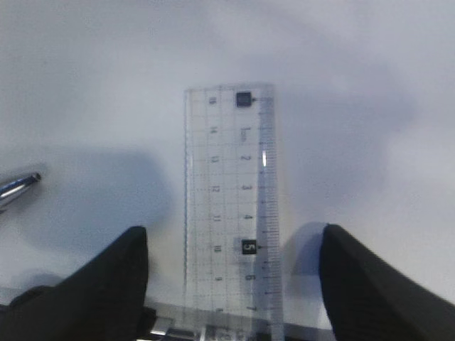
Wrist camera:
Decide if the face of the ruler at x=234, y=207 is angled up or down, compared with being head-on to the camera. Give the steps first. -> Normal (right, down, forward): (-0.03, 0.14, -0.99)
Result: down
